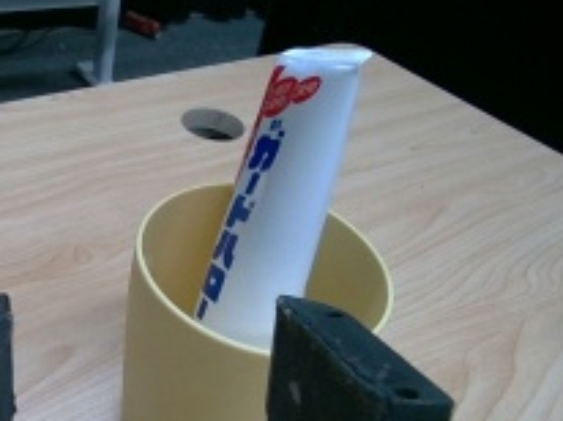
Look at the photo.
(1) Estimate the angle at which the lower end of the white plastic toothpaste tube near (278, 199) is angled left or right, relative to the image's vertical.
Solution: left by 20 degrees
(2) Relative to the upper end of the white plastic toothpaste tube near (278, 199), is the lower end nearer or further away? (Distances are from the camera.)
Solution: further away
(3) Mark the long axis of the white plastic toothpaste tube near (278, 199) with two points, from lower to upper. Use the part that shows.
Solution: (228, 337) and (334, 42)
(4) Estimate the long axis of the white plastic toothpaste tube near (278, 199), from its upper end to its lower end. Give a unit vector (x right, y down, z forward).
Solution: (-0.31, 0.94, 0.18)
